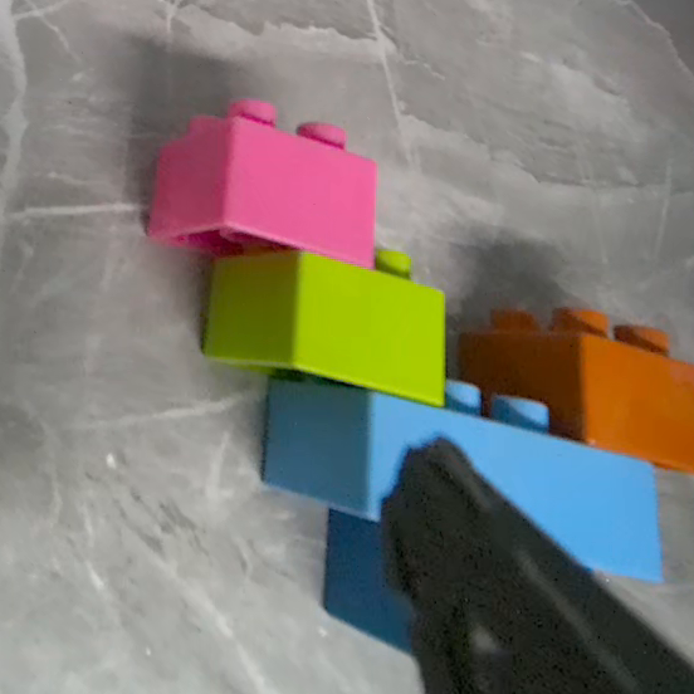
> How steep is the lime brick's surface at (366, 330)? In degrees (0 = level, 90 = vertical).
4 deg
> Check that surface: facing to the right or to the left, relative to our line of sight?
right
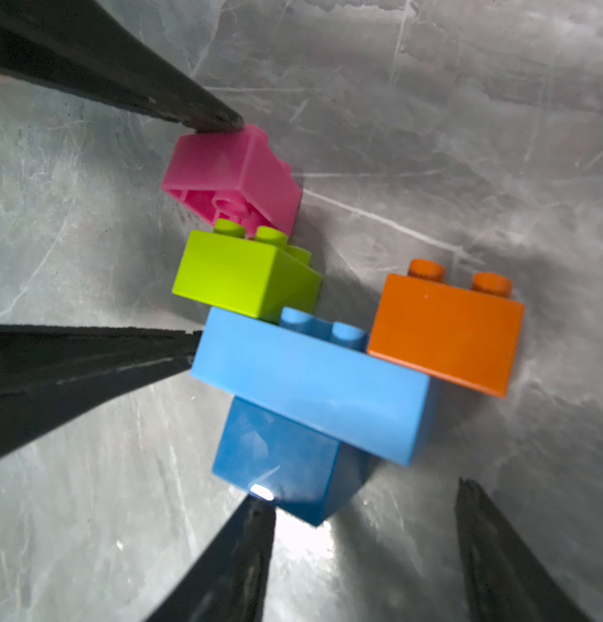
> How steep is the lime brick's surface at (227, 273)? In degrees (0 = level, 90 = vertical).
6 deg
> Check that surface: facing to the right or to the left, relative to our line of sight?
left
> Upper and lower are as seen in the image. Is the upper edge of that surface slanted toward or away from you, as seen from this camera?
away
